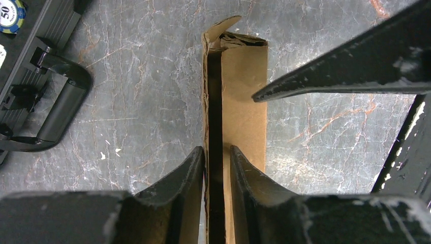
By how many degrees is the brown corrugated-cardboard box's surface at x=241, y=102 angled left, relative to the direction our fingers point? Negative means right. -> 0
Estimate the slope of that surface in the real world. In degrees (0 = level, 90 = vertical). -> 7 degrees.
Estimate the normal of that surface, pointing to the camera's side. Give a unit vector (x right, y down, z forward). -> (-0.01, 0.16, -0.99)
